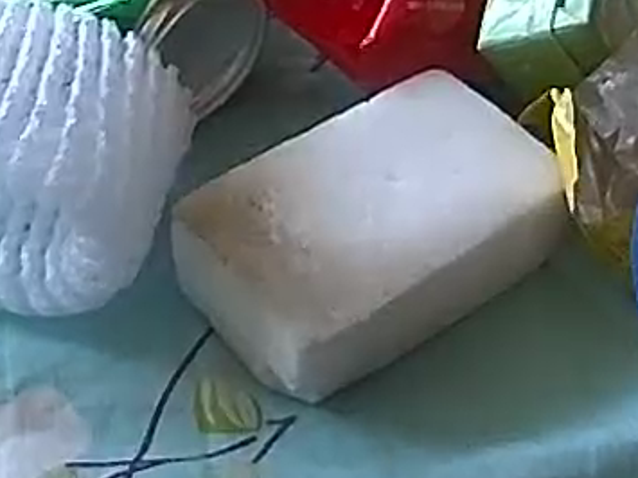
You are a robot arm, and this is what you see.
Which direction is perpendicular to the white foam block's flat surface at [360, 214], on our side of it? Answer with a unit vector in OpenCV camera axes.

x=0.09, y=-0.62, z=-0.78

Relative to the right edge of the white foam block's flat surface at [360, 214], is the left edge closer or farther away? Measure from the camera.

closer

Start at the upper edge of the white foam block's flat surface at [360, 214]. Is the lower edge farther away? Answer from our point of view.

nope

